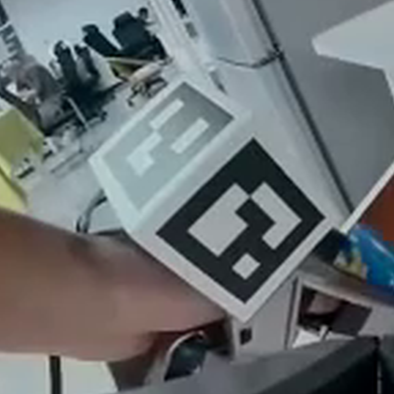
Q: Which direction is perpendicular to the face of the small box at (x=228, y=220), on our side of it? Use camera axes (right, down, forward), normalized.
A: (0.09, 0.24, -0.97)
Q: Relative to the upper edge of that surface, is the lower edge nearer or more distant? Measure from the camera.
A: More distant.
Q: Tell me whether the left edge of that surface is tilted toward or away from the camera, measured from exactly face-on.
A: Toward.
